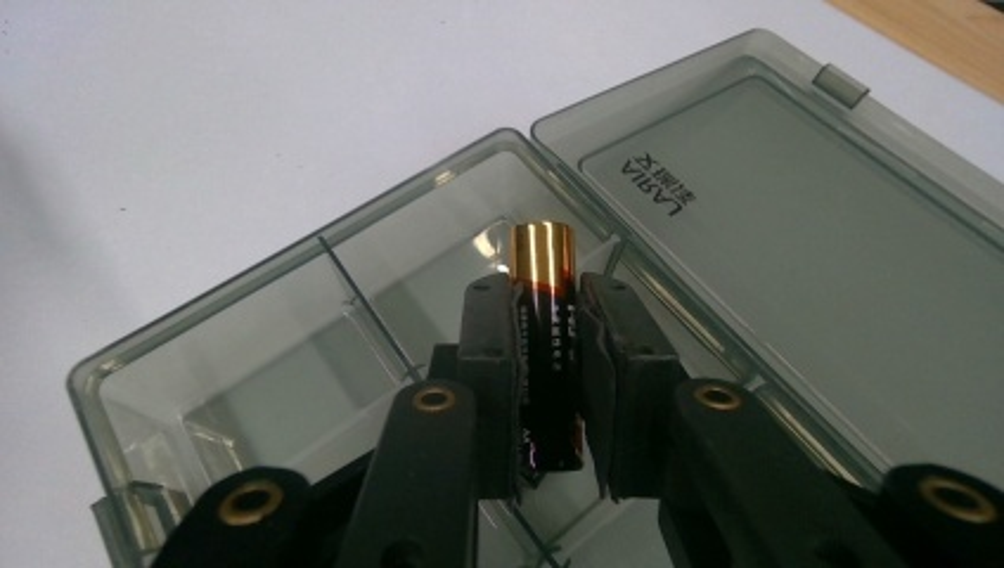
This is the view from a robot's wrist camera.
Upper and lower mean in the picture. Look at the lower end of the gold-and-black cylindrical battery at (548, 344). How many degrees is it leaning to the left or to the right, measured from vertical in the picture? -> To the right by 2°.
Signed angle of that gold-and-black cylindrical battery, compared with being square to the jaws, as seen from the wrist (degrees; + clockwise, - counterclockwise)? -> -1
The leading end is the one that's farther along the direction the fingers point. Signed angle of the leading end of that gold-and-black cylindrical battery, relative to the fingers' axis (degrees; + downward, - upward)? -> -60
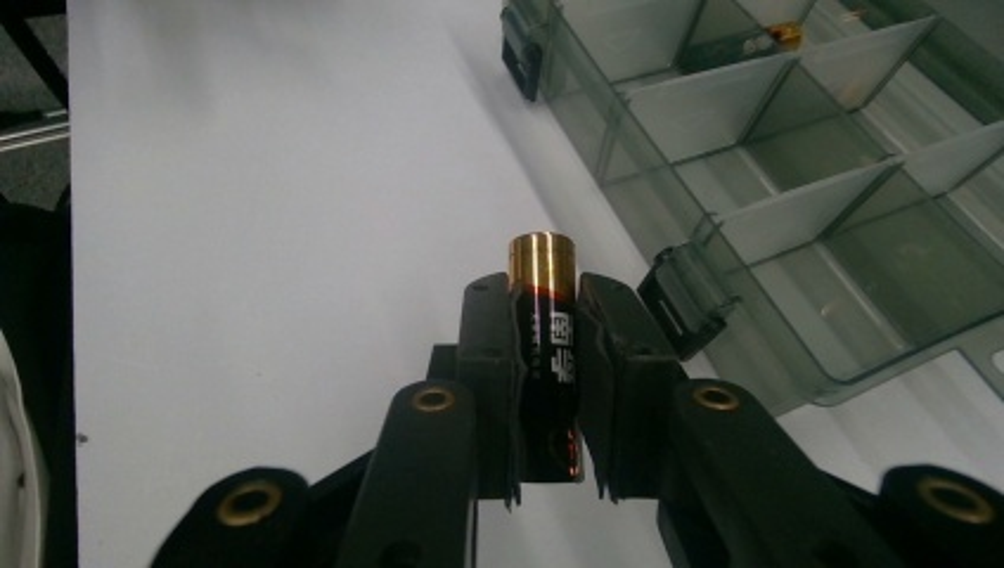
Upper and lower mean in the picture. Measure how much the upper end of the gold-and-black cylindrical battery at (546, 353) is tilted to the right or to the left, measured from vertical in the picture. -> To the left by 3°.
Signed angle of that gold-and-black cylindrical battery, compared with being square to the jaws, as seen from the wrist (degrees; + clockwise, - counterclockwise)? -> -2
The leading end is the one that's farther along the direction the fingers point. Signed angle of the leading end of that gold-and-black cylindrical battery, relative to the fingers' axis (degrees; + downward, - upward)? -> -51
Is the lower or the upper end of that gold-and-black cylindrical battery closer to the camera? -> The lower end.
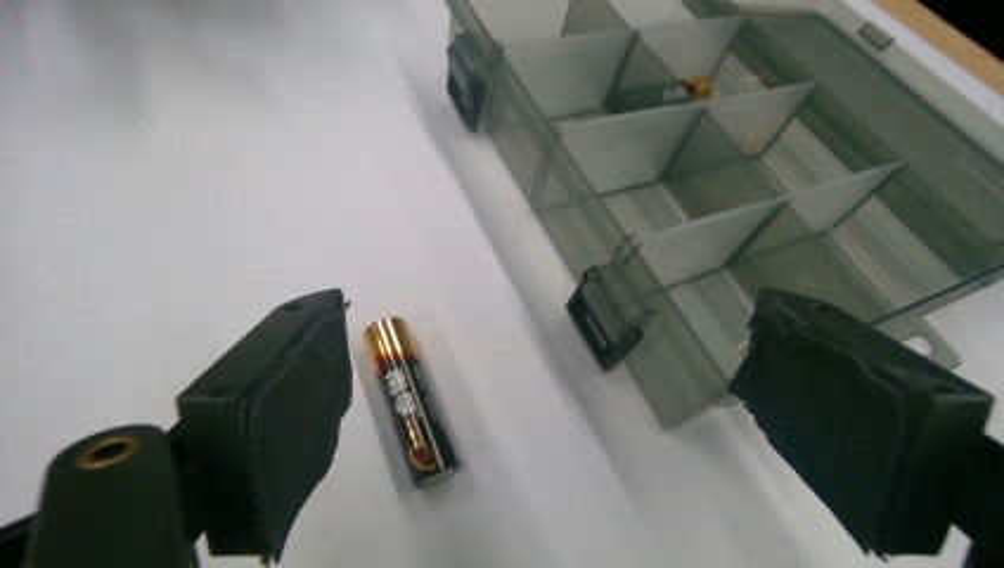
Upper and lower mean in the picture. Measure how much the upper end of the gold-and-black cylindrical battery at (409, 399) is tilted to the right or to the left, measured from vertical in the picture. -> To the left by 18°.
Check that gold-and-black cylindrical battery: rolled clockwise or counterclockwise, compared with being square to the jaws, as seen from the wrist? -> Counterclockwise.
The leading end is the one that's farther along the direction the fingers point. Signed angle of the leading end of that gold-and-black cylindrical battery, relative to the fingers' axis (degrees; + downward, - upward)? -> -42
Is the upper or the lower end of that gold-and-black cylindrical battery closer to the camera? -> The lower end.
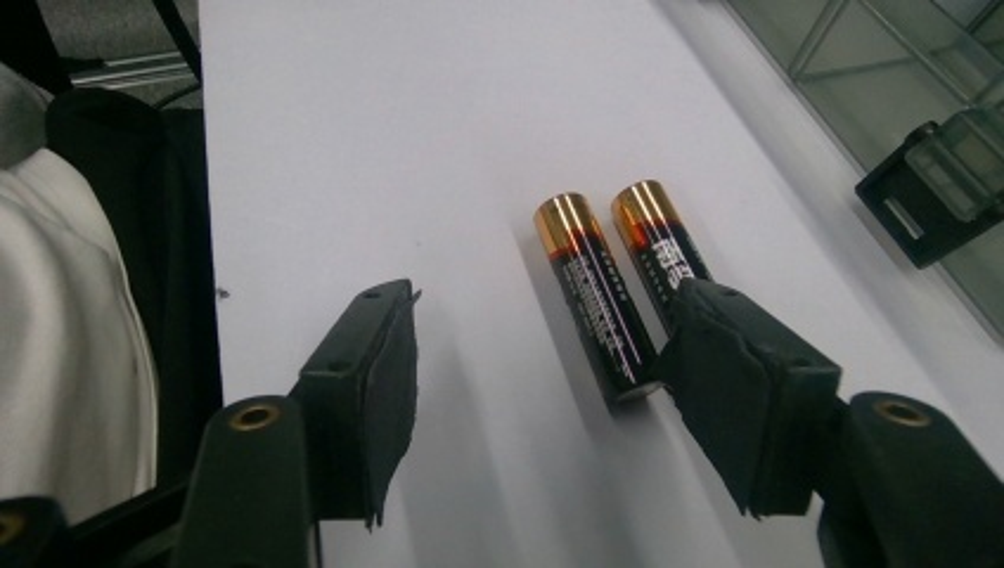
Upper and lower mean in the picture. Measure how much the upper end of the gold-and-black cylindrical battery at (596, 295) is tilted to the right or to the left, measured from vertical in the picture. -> To the left by 22°.
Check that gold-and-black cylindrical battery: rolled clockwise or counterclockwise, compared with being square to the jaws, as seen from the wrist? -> Counterclockwise.
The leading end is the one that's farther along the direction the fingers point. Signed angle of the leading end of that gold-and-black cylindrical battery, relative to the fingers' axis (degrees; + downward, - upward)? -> -46
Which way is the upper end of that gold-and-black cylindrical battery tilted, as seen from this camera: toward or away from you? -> Away from me.
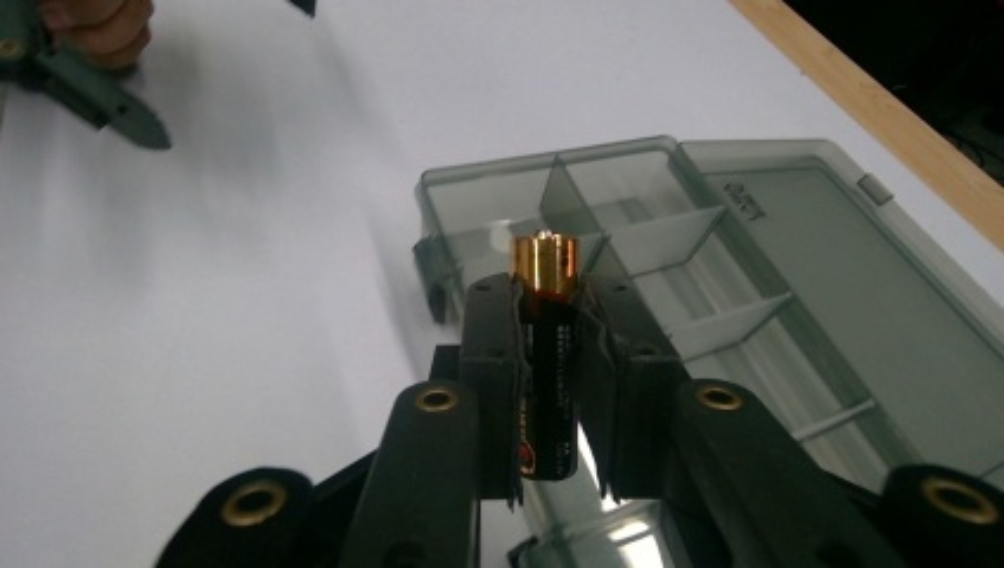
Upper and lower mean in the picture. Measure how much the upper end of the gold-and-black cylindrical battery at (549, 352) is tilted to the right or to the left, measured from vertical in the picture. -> To the left by 2°.
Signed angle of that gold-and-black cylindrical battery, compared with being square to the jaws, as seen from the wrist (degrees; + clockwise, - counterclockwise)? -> -2
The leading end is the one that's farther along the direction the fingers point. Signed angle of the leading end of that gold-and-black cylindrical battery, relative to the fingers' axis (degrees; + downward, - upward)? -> -70
